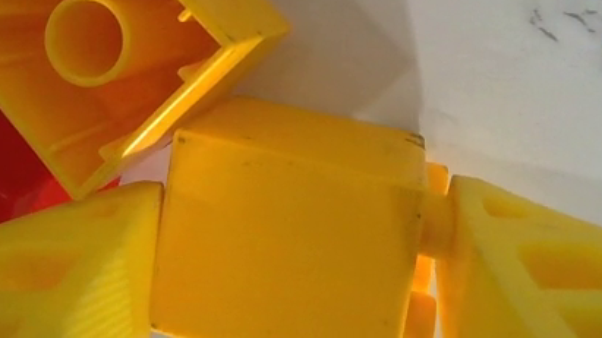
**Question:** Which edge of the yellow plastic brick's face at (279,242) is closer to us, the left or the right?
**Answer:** The right edge.

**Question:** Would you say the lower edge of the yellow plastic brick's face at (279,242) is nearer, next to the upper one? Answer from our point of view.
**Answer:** No.

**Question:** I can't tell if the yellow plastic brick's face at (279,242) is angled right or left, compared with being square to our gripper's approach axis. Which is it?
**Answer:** Left.

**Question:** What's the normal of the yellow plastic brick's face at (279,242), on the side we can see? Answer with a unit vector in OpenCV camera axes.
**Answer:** x=-0.14, y=0.23, z=-0.96

